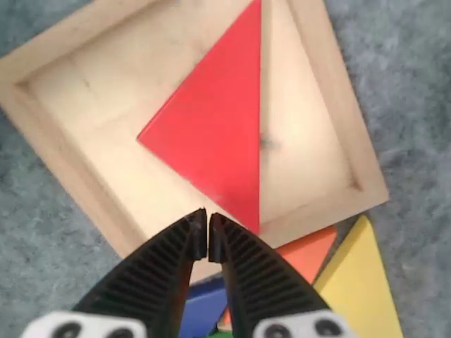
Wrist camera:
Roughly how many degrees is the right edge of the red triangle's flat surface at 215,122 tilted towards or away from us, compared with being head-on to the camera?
Towards by 3°
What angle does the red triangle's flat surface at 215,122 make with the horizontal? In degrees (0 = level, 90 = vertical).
2°
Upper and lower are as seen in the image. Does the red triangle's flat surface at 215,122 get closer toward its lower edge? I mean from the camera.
No
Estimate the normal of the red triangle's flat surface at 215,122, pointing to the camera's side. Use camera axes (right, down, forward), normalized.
x=-0.02, y=0.40, z=-0.92
